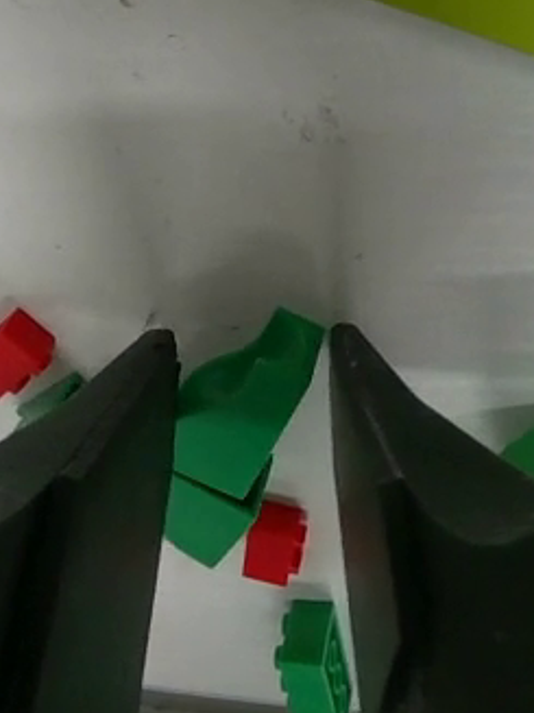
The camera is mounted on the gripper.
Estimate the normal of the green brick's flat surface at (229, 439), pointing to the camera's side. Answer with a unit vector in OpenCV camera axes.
[-0.16, 0.59, -0.79]

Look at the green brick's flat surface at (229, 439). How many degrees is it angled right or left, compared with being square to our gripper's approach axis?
9 degrees left

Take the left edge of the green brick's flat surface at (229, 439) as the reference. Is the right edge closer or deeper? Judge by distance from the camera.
Closer

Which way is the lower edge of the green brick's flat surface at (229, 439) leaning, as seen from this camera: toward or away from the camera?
Away

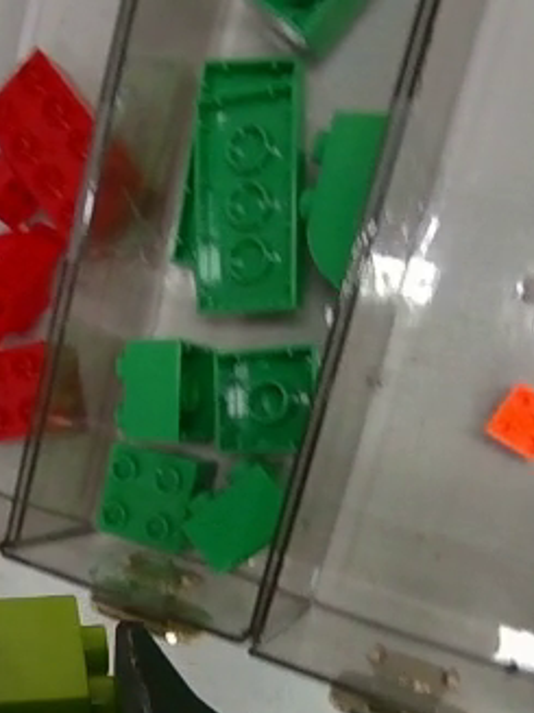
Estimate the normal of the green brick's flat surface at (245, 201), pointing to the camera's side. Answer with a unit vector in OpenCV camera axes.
[-0.37, -0.03, -0.93]

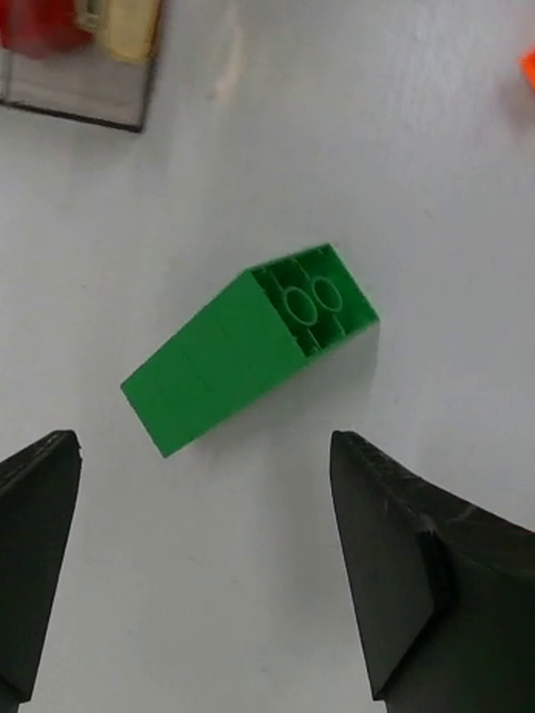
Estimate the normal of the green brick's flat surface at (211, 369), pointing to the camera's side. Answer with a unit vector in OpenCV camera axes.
[-0.55, 0.32, -0.77]

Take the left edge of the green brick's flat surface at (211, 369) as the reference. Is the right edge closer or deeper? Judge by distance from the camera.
Closer

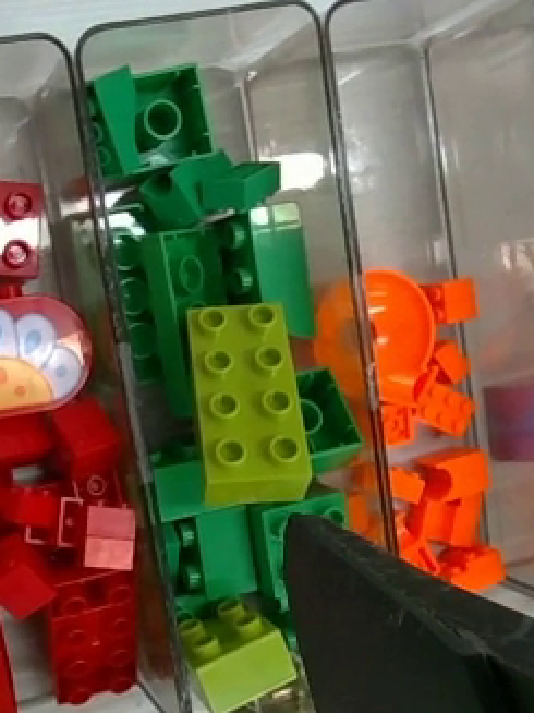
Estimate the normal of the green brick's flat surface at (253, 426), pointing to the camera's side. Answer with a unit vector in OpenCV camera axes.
[0.11, -0.52, -0.85]

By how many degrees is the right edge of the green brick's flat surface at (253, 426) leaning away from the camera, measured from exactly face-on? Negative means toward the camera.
7

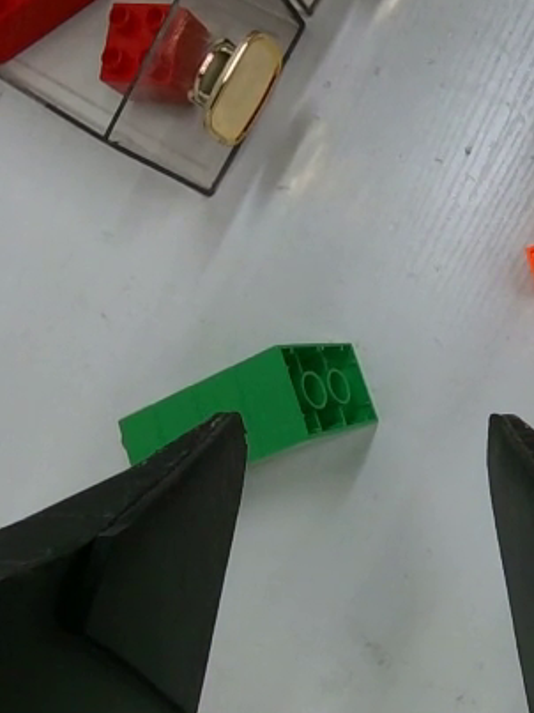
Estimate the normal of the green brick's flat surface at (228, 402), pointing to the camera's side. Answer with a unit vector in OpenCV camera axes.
[-0.59, 0.05, -0.81]

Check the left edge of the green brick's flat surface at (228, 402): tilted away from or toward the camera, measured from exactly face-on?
Away

